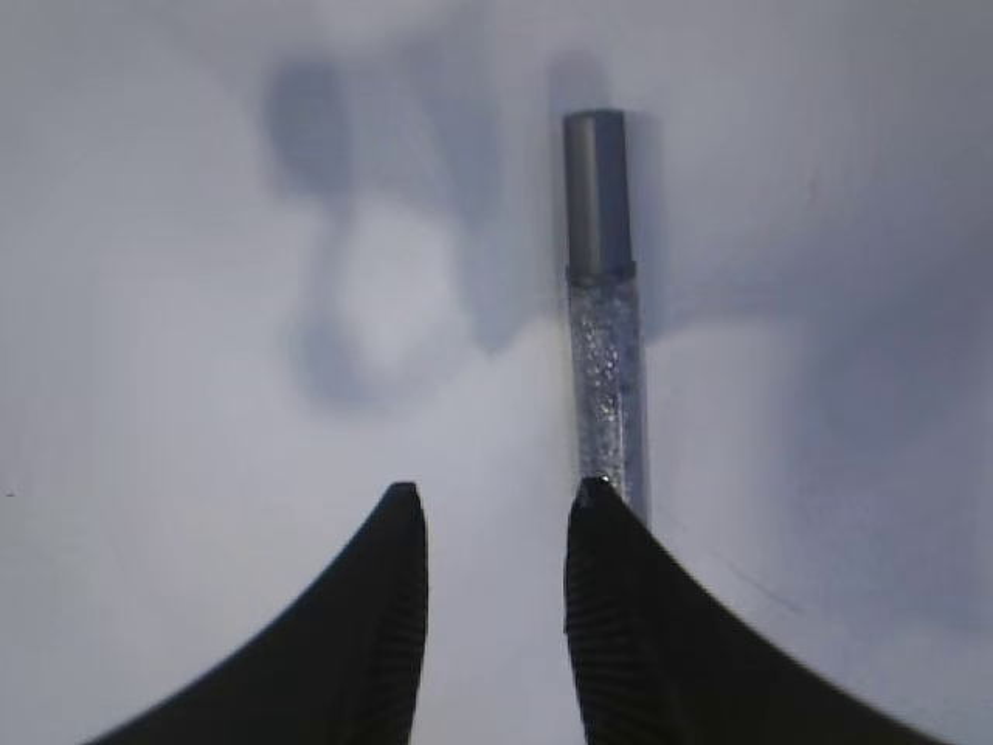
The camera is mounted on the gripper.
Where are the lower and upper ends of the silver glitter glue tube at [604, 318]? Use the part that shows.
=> [615, 523] and [594, 110]
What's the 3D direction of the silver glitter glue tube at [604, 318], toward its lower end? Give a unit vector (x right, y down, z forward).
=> x=0.10, y=0.92, z=0.38
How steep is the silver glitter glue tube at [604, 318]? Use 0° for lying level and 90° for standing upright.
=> 1°
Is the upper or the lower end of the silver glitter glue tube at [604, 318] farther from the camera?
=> lower
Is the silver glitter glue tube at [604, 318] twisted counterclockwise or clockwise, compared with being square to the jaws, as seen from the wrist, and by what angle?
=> 6° CCW
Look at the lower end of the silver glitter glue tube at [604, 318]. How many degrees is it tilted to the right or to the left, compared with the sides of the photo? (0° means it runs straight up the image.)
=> 3° right
